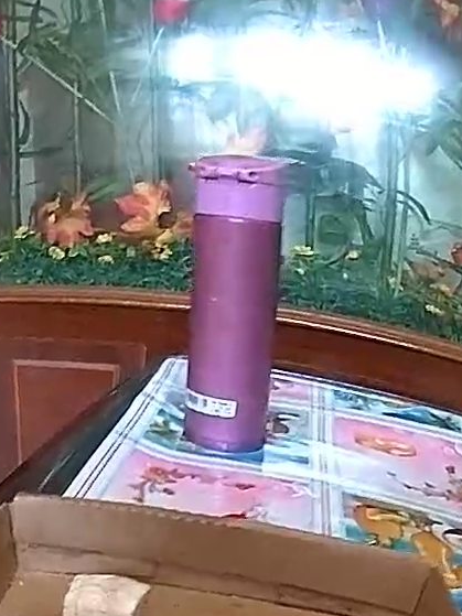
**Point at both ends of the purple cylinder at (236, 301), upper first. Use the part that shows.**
(244, 153) and (221, 451)

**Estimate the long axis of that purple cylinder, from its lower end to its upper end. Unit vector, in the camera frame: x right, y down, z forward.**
[0.11, -0.99, -0.13]

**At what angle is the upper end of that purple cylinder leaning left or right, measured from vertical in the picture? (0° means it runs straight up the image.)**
4 degrees right

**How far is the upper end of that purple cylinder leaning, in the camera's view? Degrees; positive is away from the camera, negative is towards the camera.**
-7

